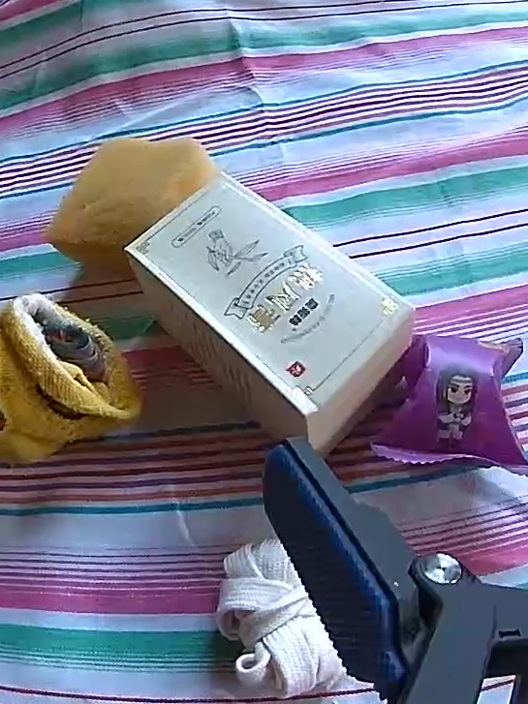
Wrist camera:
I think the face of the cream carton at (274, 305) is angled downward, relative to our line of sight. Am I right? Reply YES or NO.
NO
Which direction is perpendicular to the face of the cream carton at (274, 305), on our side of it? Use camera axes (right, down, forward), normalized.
[-0.12, -0.46, -0.88]
